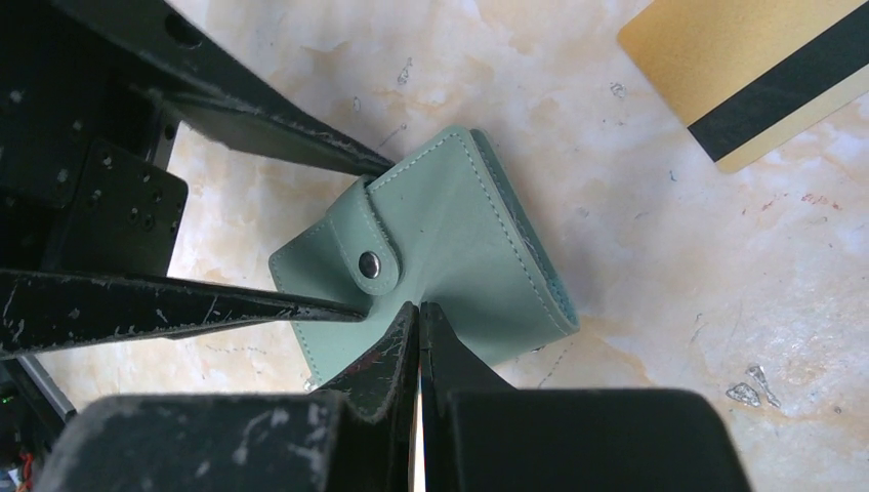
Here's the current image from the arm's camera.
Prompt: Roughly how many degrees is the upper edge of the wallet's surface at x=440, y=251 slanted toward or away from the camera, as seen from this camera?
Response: Toward the camera by 6°

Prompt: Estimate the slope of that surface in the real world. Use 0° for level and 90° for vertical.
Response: 2°

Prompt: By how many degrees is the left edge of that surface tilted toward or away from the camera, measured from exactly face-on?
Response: Away from the camera by 26°

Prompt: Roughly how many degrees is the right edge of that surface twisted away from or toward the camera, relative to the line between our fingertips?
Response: Toward the camera by 28°

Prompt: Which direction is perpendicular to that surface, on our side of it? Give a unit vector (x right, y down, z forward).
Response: (-0.45, 0.09, -0.89)

